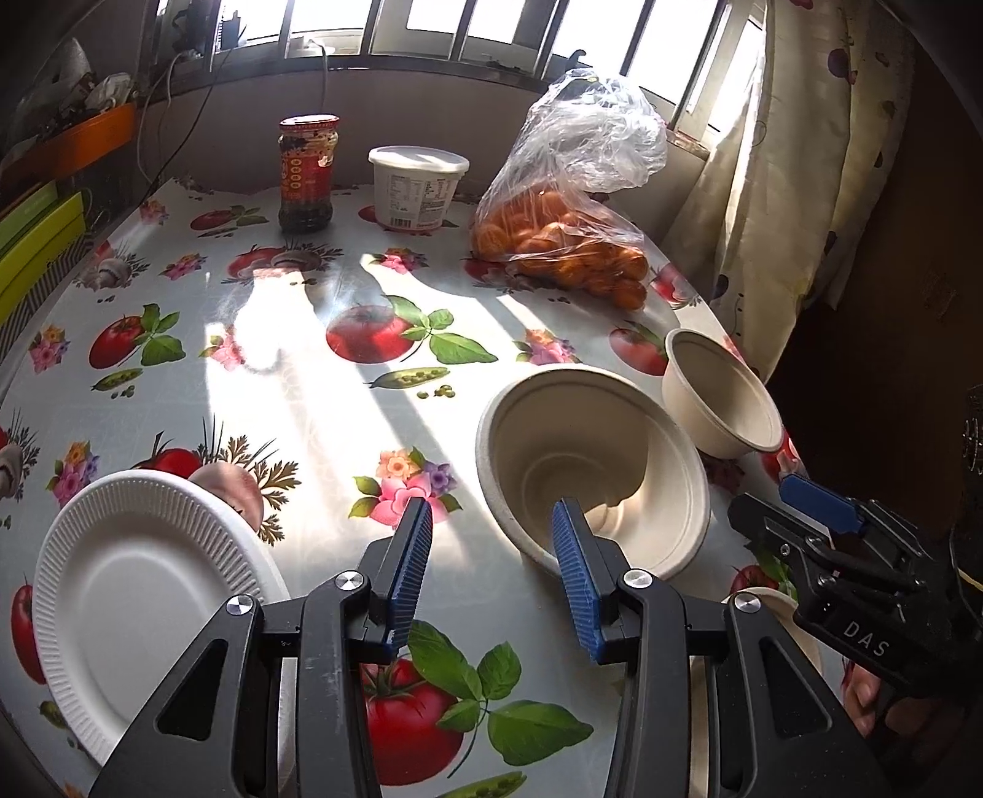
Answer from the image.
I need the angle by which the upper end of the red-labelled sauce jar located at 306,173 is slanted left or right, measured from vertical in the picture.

right by 3°

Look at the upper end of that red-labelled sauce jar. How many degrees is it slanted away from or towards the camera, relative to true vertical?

away from the camera by 1°

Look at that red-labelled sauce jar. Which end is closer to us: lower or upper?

the upper end

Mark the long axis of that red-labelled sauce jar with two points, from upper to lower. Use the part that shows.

312,114 and 304,233

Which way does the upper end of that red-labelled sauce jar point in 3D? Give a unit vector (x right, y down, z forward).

[0.25, -0.67, -0.70]

